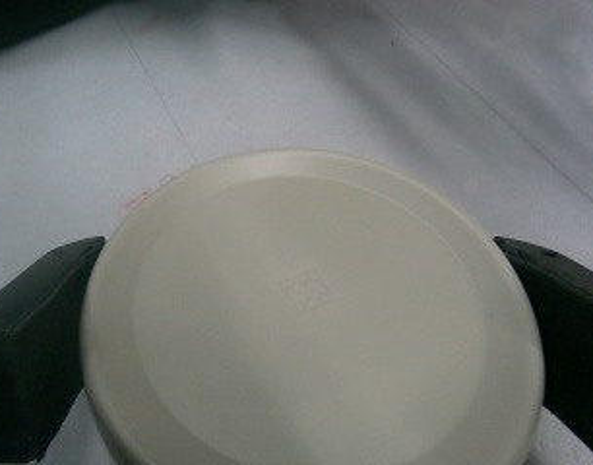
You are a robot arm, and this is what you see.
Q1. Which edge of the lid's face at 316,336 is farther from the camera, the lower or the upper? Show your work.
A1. Normal (right, down, forward): [0.09, -0.55, -0.83]
Result: Upper

